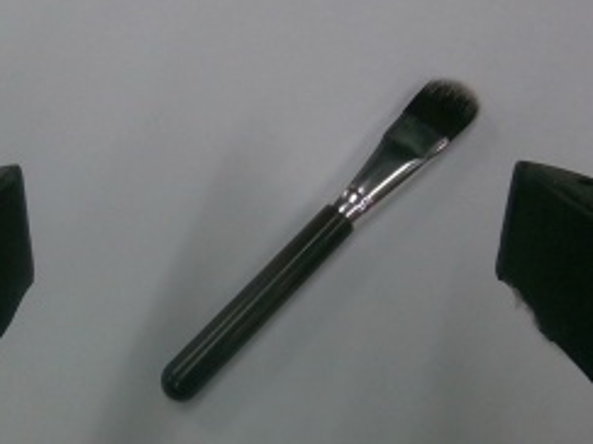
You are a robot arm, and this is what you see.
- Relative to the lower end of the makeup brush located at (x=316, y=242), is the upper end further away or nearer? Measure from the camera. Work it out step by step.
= Ends: upper (x=466, y=88); lower (x=167, y=393)
Axis, lower to upper (right, down, forward): (0.68, -0.68, 0.29)
Result: Further away.
